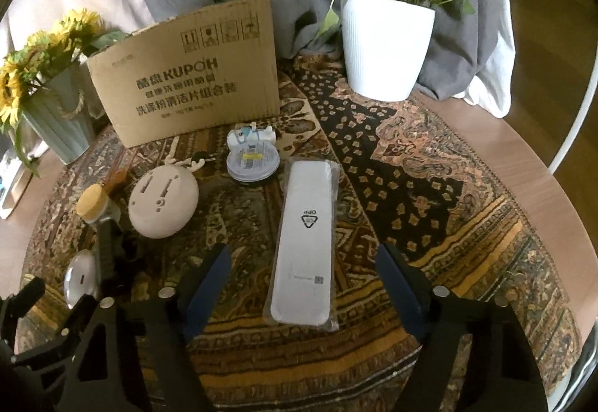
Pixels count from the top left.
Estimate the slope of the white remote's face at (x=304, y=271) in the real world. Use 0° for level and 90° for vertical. 5°
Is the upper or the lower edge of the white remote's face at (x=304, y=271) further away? upper
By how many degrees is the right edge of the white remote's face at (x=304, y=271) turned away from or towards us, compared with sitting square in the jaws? towards by 6°
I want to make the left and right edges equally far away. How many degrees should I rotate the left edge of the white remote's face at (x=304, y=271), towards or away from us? turn it towards us by 5°
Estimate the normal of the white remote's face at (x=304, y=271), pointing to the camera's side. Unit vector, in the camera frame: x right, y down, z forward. (-0.11, -0.54, -0.84)
